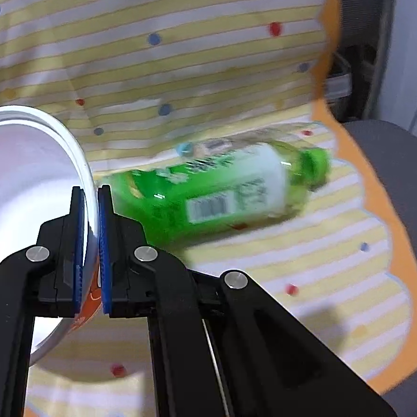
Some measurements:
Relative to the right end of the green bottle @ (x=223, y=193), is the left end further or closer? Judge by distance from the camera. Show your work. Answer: Ends: left (x=111, y=215); right (x=330, y=160)
Axis, right to left (right, down, forward): [-0.95, 0.20, -0.24]
Result: closer
